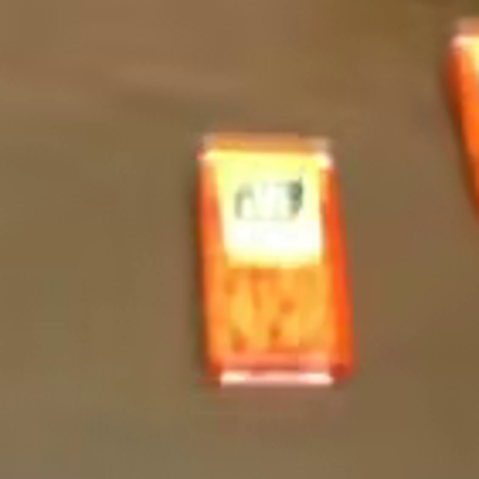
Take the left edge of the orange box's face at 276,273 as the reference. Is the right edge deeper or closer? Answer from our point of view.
deeper
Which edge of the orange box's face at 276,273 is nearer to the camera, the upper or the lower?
the lower edge
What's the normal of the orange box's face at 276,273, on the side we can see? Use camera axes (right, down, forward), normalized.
(0.16, -0.53, -0.83)
